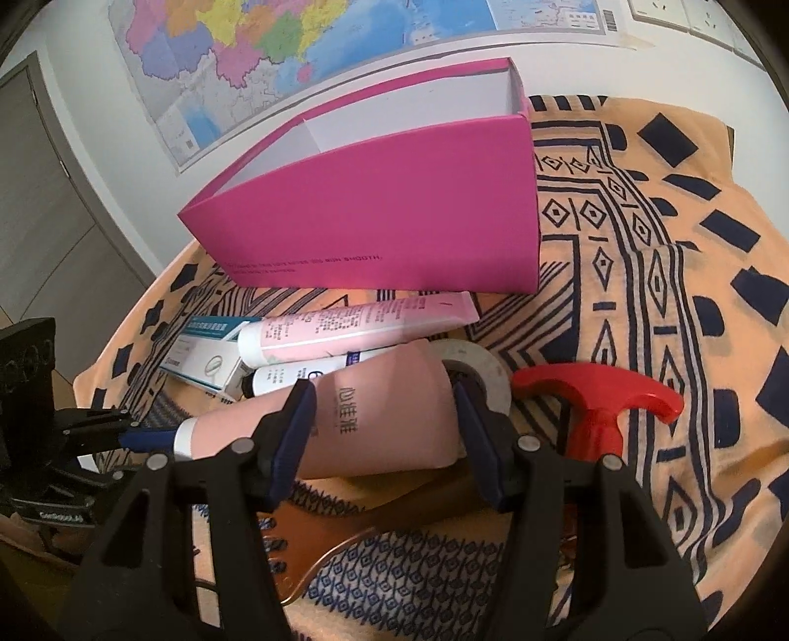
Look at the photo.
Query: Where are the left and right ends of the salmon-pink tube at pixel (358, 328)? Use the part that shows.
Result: (239, 348) and (477, 307)
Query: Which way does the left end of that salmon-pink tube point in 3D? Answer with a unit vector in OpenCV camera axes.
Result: [-0.96, 0.17, 0.20]
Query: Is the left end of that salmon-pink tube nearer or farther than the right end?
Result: farther
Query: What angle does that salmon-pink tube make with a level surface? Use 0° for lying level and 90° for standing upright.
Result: 3°
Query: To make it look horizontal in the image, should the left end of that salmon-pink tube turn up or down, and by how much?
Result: turn it 10° up
